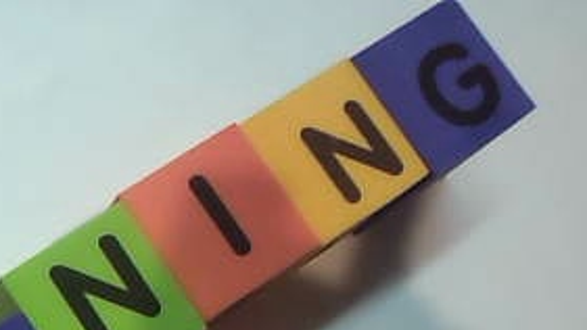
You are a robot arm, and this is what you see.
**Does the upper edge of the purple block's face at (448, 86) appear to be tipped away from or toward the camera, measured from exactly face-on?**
away from the camera

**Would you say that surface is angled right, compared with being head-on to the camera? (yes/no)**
yes

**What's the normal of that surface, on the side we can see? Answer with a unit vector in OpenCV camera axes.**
(0.43, -0.43, -0.79)

